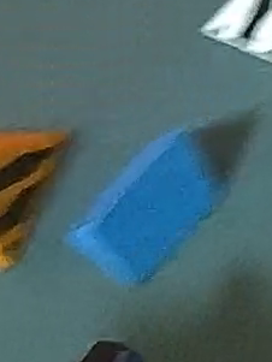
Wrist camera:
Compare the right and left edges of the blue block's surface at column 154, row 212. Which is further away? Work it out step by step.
Normal (right, down, forward): x=0.59, y=0.43, z=-0.69
Result: right
